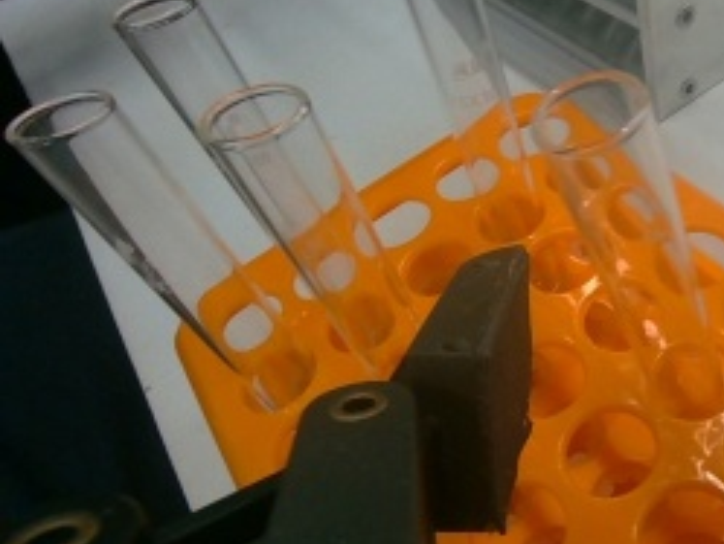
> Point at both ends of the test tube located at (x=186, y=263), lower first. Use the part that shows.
(x=302, y=393) and (x=42, y=103)
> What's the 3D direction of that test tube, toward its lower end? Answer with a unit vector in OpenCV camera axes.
(0.36, 0.67, 0.65)
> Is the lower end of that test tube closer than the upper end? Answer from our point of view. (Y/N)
N
